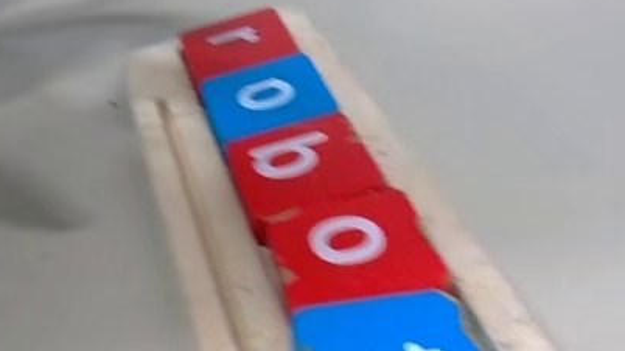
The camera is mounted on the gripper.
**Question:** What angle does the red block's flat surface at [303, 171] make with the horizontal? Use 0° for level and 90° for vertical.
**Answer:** 1 deg

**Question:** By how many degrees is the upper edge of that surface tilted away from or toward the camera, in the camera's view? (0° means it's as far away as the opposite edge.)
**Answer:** away by 52 deg

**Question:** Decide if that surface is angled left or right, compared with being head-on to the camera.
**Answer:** left

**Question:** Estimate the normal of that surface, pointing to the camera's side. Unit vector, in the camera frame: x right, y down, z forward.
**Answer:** x=-0.09, y=-0.78, z=-0.62

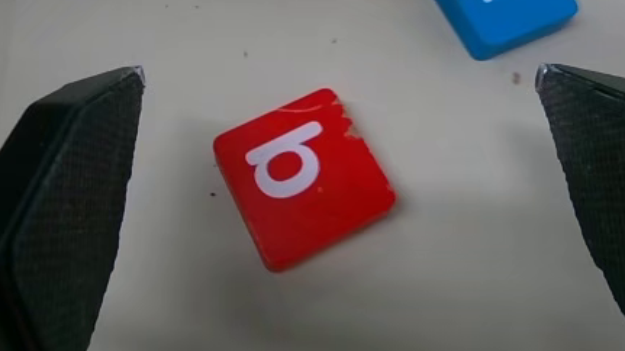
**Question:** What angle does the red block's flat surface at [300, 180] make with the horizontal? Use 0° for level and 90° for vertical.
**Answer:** 2 deg

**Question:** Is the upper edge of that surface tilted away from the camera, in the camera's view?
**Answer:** yep

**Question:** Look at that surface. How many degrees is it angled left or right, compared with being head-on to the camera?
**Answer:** right by 6 deg

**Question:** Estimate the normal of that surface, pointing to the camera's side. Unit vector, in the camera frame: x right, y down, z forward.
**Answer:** x=0.11, y=-0.31, z=-0.94

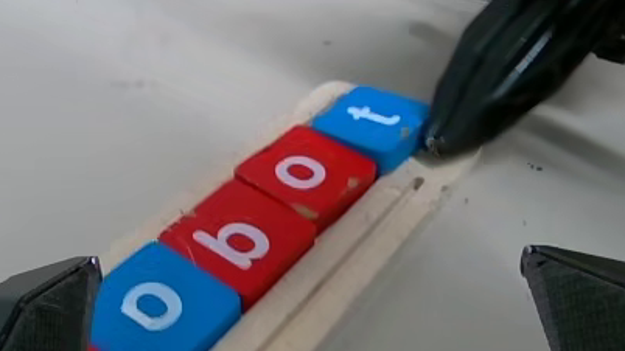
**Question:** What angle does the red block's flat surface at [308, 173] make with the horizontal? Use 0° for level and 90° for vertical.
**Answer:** 1 deg

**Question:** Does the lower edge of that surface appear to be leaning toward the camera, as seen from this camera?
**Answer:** yep

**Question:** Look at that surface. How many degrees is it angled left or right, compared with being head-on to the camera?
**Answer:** right by 7 deg

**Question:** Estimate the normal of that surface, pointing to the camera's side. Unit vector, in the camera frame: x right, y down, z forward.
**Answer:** x=0.08, y=-0.77, z=-0.64

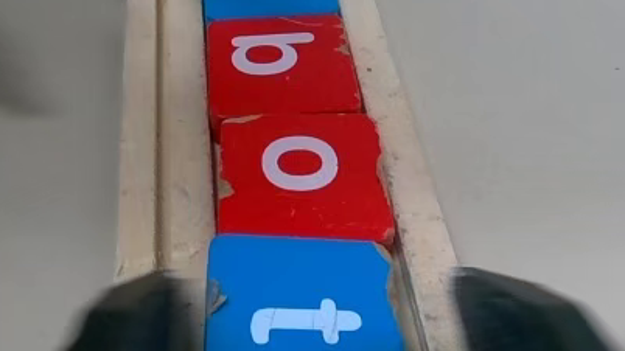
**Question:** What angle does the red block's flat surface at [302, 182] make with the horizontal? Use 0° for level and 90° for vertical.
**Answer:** 2 deg

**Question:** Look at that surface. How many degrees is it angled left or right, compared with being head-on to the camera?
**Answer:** right by 3 deg

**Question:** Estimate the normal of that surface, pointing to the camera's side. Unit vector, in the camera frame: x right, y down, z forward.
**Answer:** x=0.05, y=-0.65, z=-0.75

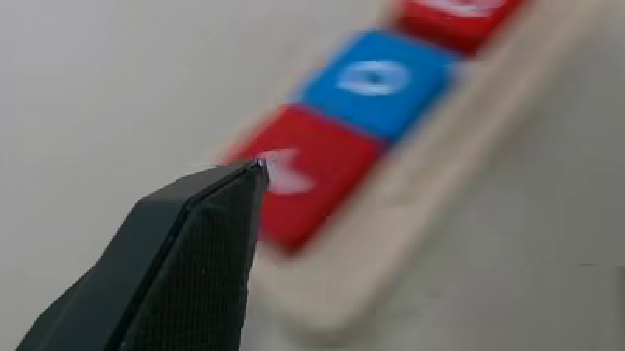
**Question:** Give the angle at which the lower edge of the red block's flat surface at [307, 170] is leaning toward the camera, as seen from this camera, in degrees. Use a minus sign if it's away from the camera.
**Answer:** 40

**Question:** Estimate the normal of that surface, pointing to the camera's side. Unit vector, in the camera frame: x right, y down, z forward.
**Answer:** x=-0.27, y=-0.61, z=-0.74

